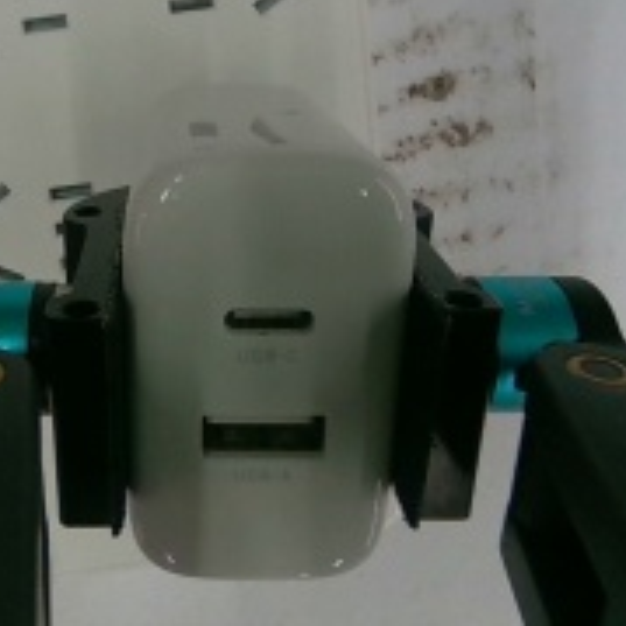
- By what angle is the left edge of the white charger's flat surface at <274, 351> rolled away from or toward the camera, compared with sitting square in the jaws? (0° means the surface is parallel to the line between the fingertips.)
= 1° toward.
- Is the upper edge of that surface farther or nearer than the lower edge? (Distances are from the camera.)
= Nearer.
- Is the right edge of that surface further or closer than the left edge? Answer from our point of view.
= Further.
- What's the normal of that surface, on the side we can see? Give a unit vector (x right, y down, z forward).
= (0.20, 0.39, -0.90)
